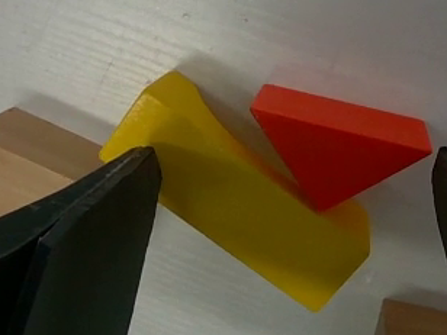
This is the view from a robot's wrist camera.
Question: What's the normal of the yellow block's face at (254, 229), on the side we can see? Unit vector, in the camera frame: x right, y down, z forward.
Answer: x=-0.19, y=0.37, z=-0.91

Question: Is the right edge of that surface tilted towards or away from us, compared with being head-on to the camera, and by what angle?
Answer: towards us by 9 deg

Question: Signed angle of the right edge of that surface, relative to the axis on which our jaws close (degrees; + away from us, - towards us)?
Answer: -4

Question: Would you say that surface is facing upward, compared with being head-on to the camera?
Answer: no

